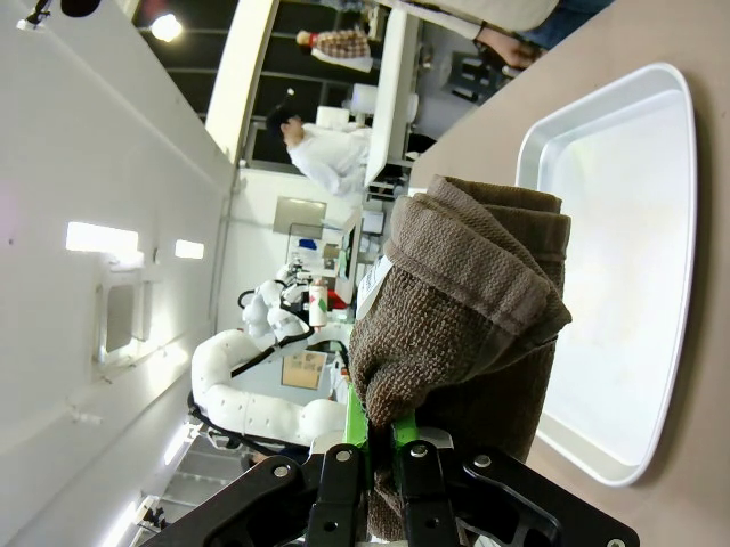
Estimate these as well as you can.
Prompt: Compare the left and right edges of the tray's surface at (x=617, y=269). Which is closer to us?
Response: Right.

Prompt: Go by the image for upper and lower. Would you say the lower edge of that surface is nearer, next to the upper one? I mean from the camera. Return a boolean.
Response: True

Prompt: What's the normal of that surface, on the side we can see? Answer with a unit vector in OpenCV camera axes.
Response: (-0.98, -0.13, -0.14)

